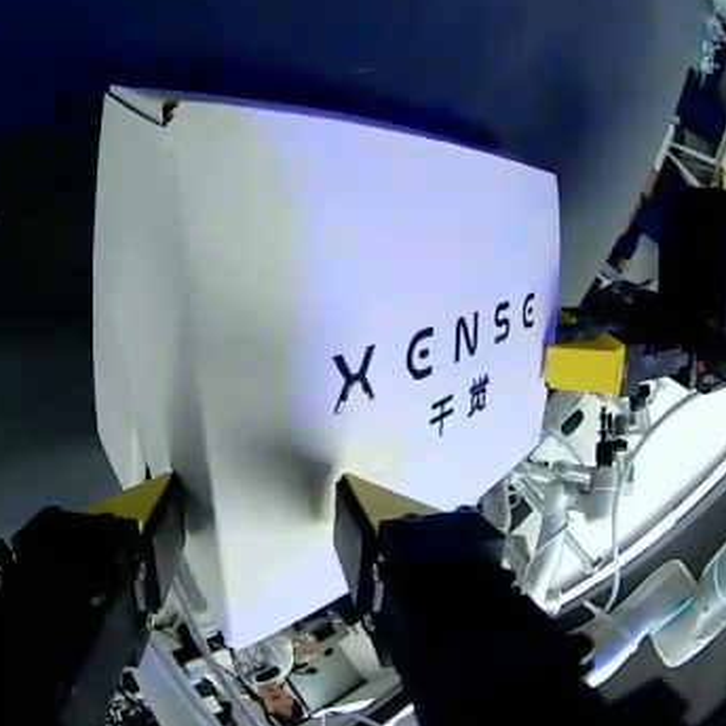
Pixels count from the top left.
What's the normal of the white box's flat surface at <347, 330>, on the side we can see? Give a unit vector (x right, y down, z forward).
[0.72, 0.26, -0.64]
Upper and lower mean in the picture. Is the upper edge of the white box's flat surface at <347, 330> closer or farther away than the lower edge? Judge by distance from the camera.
Closer.
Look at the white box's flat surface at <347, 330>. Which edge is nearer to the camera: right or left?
The left edge.
